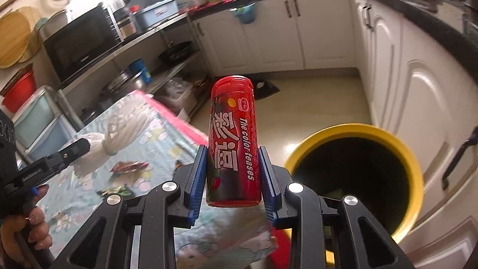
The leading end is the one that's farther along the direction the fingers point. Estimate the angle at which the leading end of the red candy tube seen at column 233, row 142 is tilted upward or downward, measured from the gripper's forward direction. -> upward by 40 degrees
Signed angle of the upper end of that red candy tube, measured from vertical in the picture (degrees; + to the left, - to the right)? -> 2
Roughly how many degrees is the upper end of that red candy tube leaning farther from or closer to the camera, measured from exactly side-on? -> farther from the camera by 28 degrees
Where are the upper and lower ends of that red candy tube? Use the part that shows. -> column 230, row 75 and column 235, row 207
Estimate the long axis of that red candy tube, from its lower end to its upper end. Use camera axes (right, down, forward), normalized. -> (-0.05, -0.89, 0.44)
